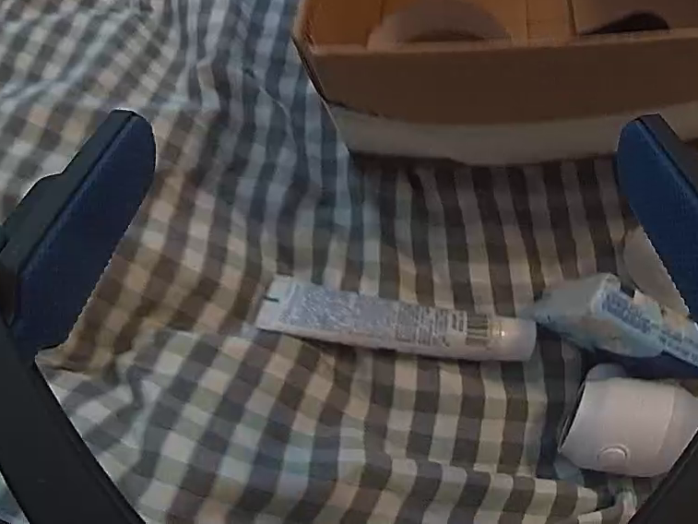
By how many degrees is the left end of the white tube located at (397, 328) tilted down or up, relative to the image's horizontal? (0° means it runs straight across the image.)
9° up
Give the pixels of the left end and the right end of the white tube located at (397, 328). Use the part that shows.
(261, 298) and (536, 344)
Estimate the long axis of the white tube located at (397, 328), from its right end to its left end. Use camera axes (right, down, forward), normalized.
[-0.97, -0.20, 0.11]
